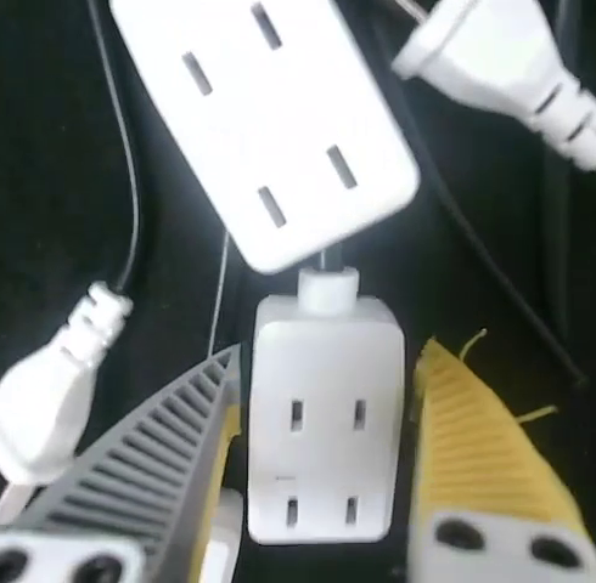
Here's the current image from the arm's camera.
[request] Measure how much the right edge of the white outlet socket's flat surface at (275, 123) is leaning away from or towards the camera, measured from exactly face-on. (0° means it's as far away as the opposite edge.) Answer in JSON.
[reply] {"direction": "towards", "degrees": 6}
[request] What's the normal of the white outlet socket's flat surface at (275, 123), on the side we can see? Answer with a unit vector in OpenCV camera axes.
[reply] [-0.07, 0.33, -0.94]
